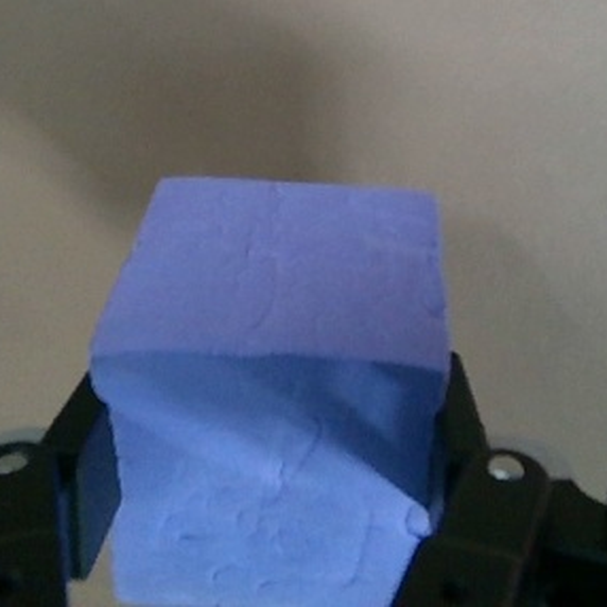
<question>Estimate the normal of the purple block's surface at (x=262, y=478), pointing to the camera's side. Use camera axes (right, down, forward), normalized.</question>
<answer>x=-0.05, y=0.54, z=-0.84</answer>
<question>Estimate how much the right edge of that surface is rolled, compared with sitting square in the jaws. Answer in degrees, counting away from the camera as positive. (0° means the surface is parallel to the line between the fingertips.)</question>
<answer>-1</answer>
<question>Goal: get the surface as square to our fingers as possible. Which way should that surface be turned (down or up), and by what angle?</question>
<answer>turn it up by 14 degrees</answer>
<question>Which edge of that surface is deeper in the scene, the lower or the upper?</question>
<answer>lower</answer>
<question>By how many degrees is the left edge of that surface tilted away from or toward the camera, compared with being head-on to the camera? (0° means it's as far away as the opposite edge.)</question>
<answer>away by 7 degrees</answer>
